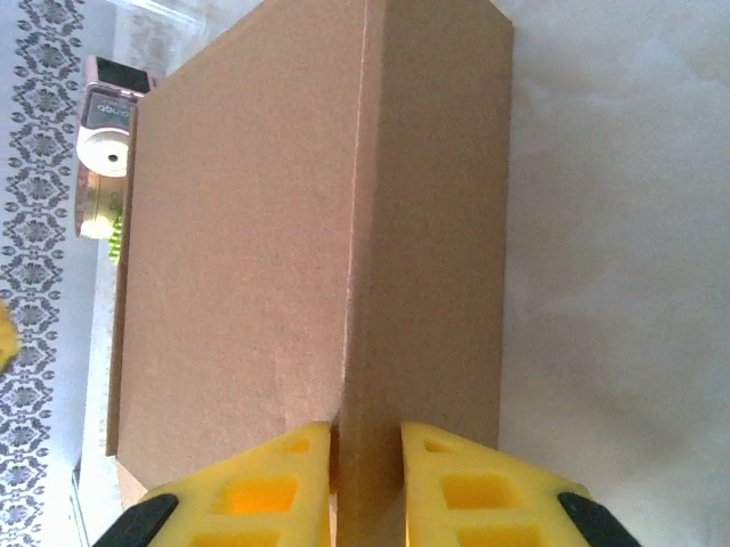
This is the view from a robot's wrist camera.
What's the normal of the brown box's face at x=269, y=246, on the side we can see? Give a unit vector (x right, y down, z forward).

[-0.72, -0.05, -0.70]

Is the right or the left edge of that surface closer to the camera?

right

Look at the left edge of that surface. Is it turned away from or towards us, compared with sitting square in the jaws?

away

